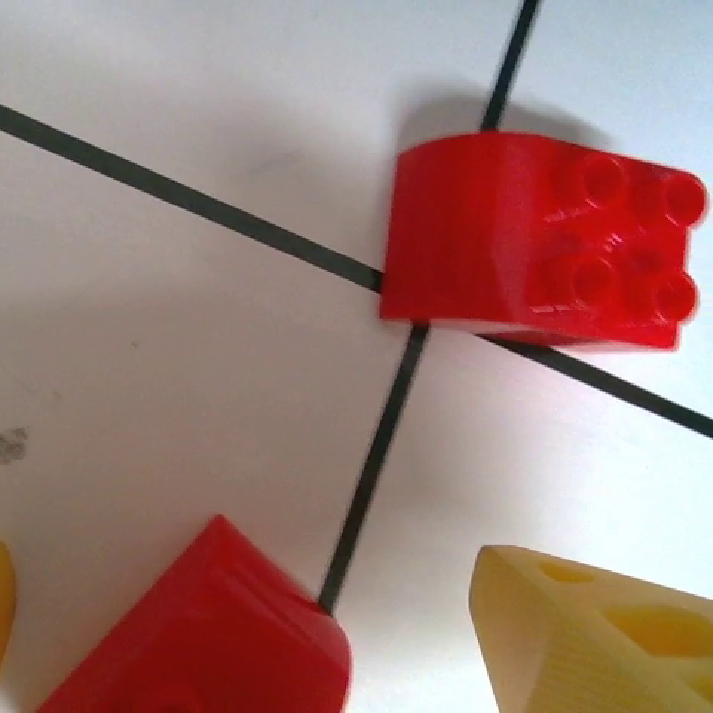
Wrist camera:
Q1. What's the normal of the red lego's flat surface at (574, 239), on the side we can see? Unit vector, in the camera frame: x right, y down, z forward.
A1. x=0.31, y=0.04, z=-0.95

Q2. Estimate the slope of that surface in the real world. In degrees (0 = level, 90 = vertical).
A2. 7 degrees

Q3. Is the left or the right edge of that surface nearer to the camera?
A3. the left edge

